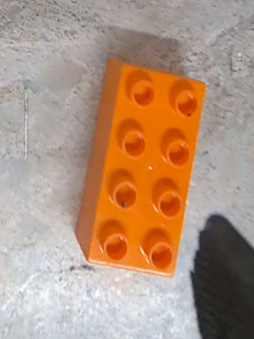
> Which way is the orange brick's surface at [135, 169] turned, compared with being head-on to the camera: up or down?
Down
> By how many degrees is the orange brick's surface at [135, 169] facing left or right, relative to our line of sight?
15° right
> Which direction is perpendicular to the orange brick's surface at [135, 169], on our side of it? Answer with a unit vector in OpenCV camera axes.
(0.24, 0.28, -0.93)
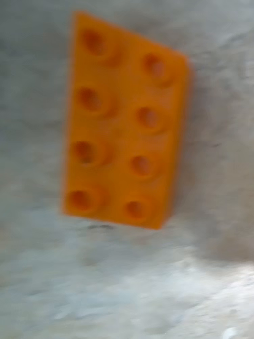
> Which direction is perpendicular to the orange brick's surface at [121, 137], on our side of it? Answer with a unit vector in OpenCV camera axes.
(-0.35, 0.13, -0.93)
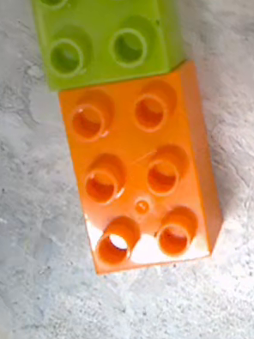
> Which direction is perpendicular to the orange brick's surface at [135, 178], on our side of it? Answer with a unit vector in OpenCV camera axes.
(-0.30, 0.31, -0.90)
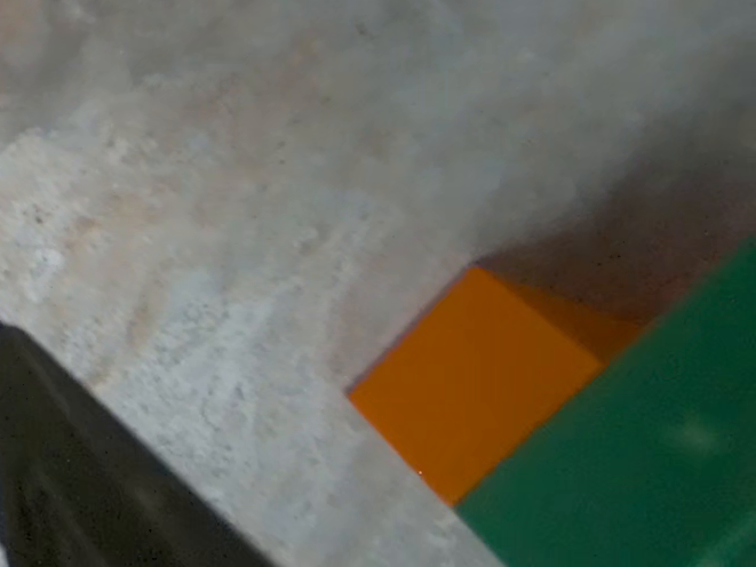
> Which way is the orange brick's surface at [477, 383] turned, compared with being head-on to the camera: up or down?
Up
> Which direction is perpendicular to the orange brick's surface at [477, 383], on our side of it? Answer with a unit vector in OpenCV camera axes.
(-0.55, -0.19, -0.81)
